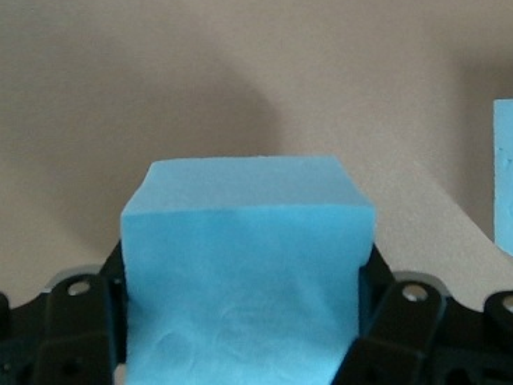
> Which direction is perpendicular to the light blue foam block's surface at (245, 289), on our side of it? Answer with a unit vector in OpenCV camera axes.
x=0.06, y=0.29, z=-0.96
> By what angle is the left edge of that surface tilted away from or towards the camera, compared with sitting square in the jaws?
Towards the camera by 6°
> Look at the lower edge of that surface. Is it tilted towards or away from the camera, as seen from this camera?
Away from the camera
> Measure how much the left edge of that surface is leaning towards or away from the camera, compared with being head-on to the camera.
Towards the camera by 3°
